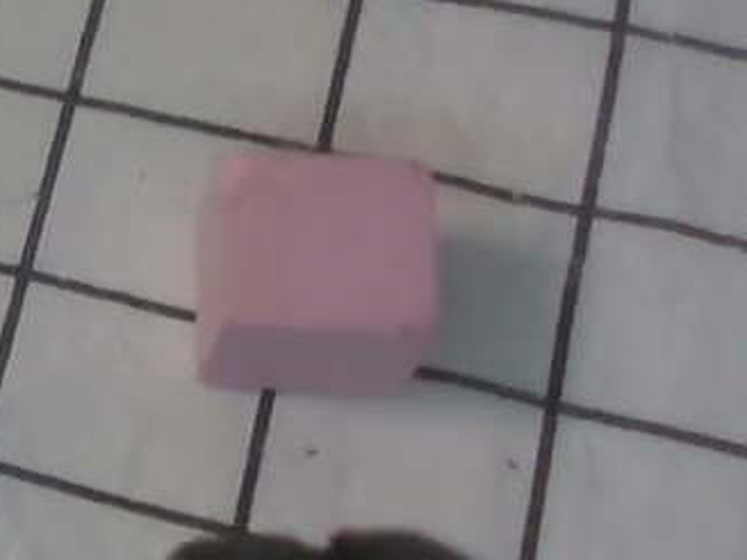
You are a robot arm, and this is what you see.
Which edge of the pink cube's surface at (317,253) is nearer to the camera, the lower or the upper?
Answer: The lower edge
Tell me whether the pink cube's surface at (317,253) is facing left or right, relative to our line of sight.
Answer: Right
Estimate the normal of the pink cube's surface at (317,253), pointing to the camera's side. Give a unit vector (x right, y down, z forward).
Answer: x=0.18, y=-0.35, z=-0.92
